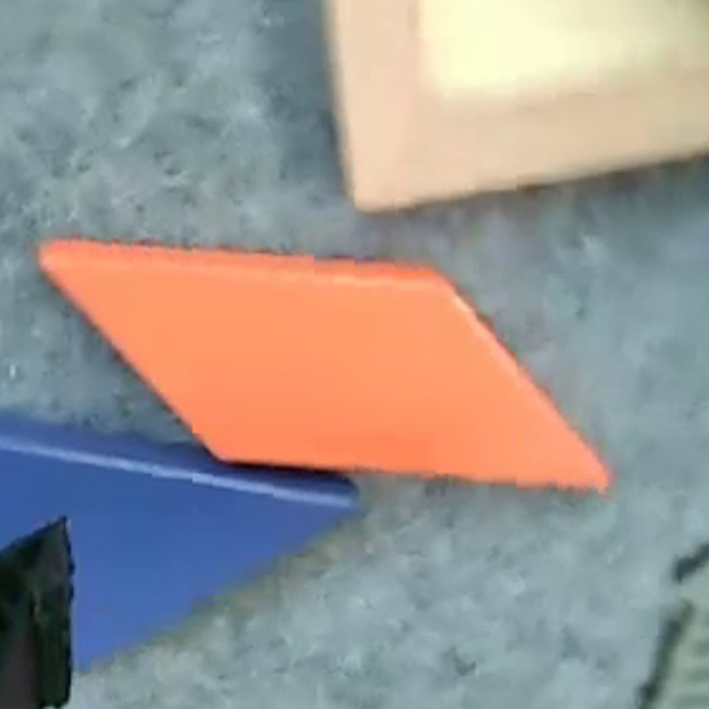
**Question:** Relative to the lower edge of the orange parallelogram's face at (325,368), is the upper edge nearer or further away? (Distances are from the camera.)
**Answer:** Nearer

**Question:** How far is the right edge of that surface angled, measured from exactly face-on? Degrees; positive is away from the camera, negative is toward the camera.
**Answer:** 7

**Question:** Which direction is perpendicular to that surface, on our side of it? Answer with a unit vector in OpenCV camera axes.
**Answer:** x=0.15, y=0.29, z=-0.95

